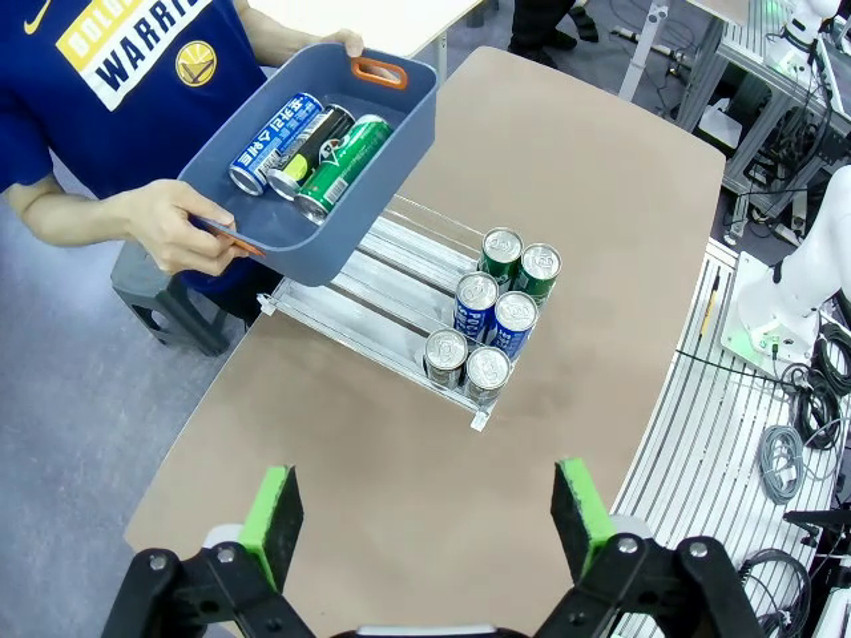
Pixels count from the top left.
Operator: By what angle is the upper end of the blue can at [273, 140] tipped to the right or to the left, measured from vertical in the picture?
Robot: 40 degrees right.
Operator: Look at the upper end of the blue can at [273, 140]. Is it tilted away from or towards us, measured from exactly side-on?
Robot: Away.
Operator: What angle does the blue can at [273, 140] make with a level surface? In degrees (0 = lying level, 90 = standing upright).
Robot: 4 degrees.
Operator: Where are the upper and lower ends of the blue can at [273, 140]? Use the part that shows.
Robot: [311, 95] and [236, 186]
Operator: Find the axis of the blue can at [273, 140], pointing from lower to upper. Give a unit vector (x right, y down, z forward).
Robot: [0.49, -0.84, 0.25]
